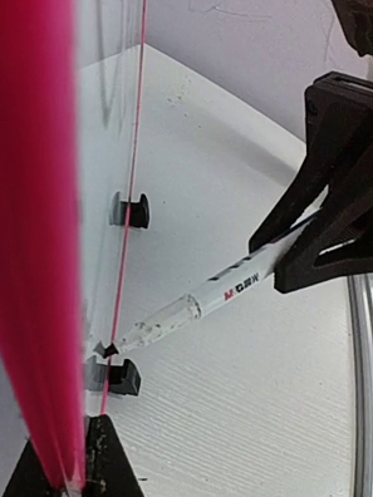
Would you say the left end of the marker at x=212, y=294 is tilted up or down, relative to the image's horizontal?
Down
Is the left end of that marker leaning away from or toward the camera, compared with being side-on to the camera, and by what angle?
21° toward
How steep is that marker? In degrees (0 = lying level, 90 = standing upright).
28°
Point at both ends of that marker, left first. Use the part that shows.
x=104, y=357 and x=315, y=224
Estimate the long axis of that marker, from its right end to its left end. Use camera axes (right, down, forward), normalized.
[-0.82, 0.47, -0.34]
